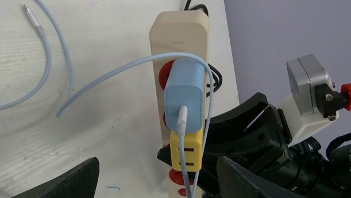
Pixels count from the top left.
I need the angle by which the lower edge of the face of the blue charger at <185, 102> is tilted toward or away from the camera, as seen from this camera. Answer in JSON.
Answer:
{"direction": "away", "degrees": 30}
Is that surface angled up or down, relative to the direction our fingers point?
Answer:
Up.
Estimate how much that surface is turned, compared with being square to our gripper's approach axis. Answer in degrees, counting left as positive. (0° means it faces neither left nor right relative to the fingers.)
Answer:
8
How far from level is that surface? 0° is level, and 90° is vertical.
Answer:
66°.
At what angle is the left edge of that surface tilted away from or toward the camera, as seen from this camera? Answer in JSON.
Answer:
{"direction": "away", "degrees": 5}
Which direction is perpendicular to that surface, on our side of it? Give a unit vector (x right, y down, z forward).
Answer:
(-0.11, 0.48, -0.87)
